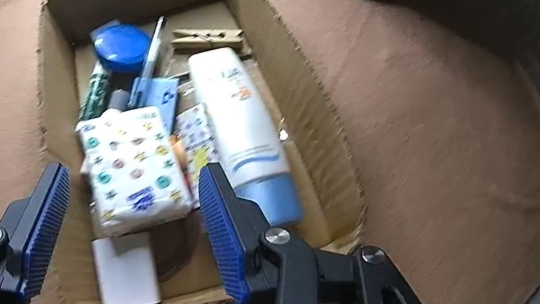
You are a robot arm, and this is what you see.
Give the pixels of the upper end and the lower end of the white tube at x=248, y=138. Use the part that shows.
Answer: x=205, y=48 and x=285, y=229
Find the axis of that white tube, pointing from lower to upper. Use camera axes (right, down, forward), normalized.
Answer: (-0.40, -0.84, 0.37)
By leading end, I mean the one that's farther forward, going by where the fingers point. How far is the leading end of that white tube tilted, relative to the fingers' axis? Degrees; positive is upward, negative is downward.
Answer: 33
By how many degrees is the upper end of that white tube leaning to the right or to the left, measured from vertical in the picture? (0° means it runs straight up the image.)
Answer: 24 degrees left
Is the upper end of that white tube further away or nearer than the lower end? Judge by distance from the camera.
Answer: further away
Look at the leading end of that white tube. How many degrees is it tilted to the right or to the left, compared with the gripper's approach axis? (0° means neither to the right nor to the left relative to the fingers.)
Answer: 13 degrees left
